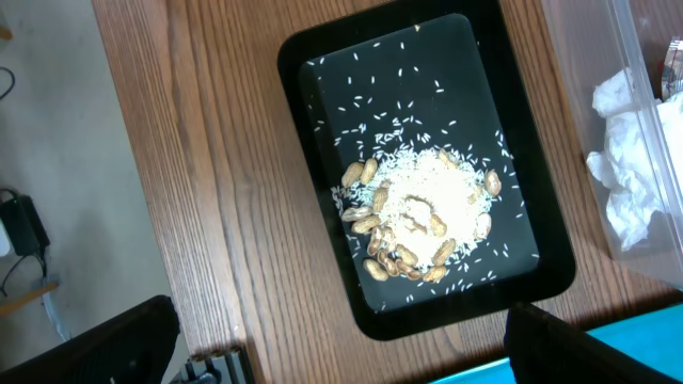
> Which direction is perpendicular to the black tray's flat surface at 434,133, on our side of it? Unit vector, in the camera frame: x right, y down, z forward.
[-0.07, 0.03, -1.00]
